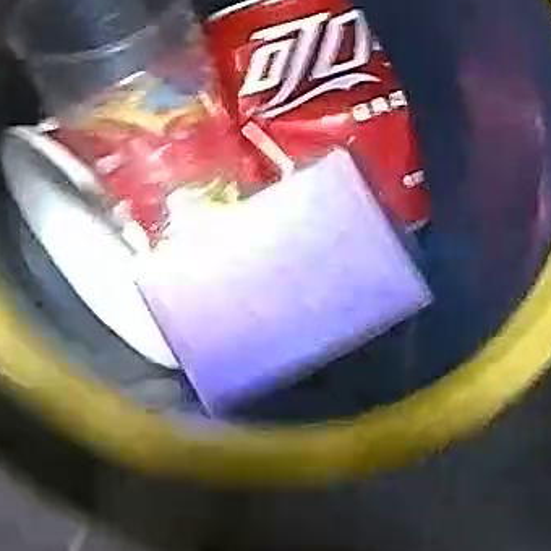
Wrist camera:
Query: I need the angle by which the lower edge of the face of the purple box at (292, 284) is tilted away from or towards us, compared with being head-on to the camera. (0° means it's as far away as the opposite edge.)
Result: Away by 15°.
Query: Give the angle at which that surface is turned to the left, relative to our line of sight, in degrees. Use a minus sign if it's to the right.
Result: -6
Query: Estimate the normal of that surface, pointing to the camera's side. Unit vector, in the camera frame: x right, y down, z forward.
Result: x=0.09, y=0.24, z=-0.97
